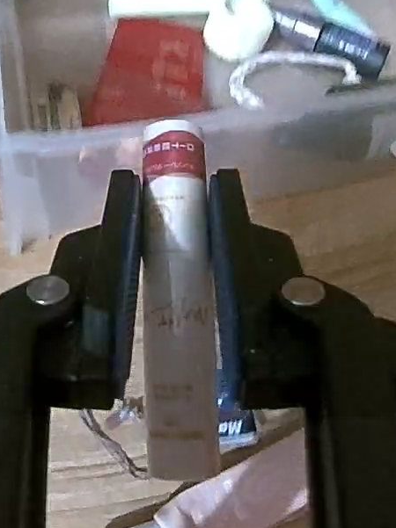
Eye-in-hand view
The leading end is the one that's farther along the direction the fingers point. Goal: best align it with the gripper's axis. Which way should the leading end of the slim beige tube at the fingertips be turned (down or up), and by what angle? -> Turn it 43° down
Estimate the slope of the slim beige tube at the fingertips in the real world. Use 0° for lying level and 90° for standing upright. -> 15°
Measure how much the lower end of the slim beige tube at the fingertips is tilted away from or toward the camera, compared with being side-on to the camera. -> 6° toward the camera
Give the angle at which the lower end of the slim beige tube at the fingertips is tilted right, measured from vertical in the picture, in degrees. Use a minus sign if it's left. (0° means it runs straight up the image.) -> 1
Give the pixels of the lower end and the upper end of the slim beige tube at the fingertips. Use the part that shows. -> (185,482) and (176,120)
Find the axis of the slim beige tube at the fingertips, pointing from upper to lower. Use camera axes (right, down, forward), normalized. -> x=0.04, y=0.99, z=-0.16
